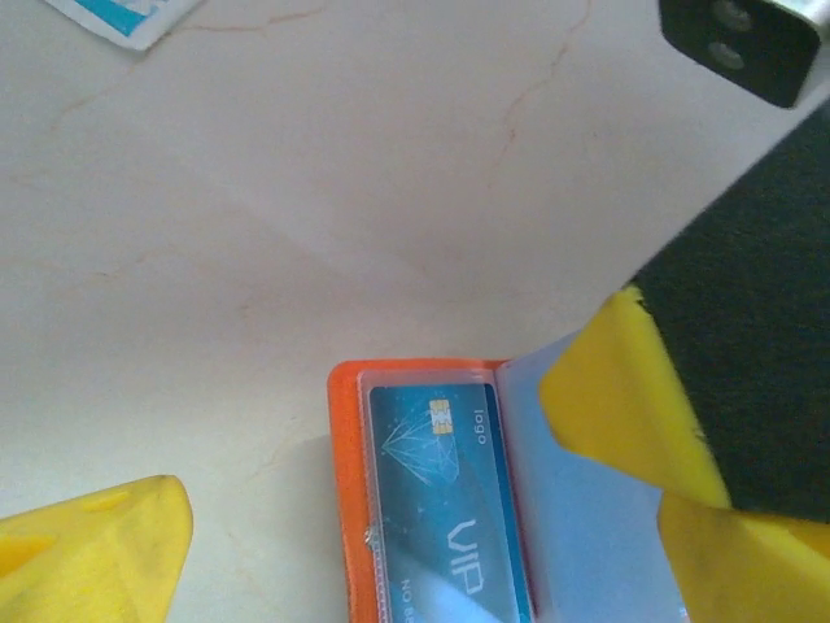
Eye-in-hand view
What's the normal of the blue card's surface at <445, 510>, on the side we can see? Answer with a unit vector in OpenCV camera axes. x=0.54, y=-0.26, z=-0.80
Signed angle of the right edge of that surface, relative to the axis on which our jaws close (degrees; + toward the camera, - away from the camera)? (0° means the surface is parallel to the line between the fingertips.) -34
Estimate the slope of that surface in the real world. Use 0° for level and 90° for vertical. 21 degrees
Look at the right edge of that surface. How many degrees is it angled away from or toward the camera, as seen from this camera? 36 degrees away from the camera
